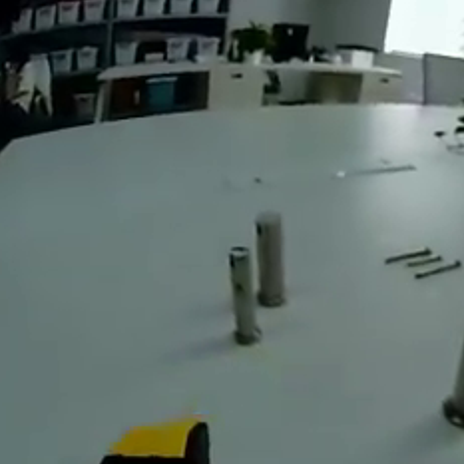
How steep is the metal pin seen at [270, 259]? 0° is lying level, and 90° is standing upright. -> 89°
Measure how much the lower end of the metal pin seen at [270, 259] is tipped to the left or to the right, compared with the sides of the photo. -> 2° right
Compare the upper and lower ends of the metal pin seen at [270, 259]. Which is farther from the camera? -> lower
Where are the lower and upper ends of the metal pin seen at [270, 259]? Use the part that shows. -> [272, 305] and [269, 212]
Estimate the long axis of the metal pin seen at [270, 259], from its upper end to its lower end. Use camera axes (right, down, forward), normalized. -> x=0.05, y=0.91, z=0.42
